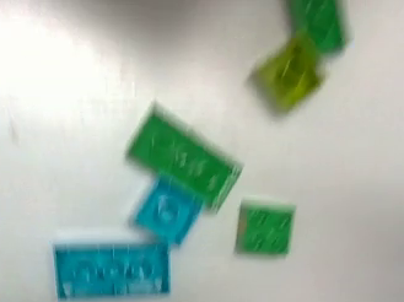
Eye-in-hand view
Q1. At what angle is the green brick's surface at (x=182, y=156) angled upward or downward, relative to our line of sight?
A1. up by 4 degrees

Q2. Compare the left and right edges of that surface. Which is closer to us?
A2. left

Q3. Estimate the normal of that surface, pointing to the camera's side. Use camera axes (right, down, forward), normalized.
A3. (0.18, -0.07, -0.98)

